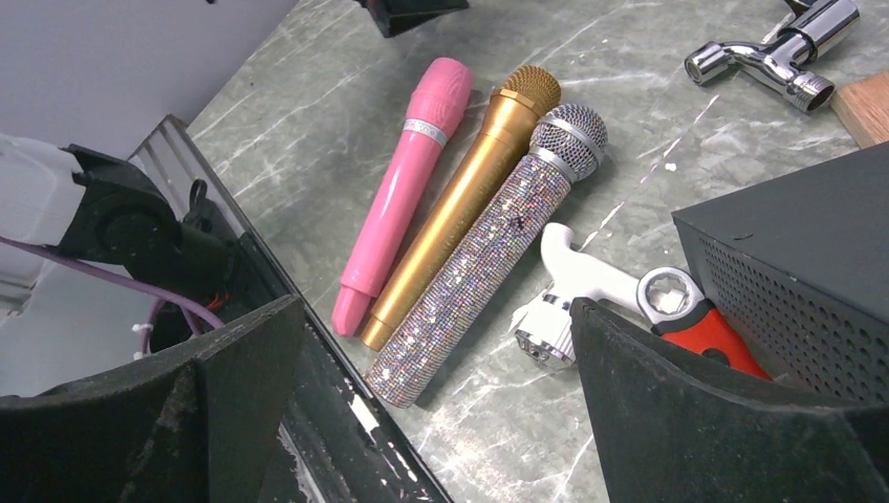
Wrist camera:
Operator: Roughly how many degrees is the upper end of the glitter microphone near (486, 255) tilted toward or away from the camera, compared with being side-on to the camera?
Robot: away by 3°
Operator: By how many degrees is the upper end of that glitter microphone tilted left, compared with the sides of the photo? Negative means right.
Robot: -36
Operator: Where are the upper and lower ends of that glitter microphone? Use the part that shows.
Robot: (592, 110) and (381, 398)
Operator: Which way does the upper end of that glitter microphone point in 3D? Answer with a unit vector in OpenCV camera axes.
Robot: [0.59, -0.81, 0.00]
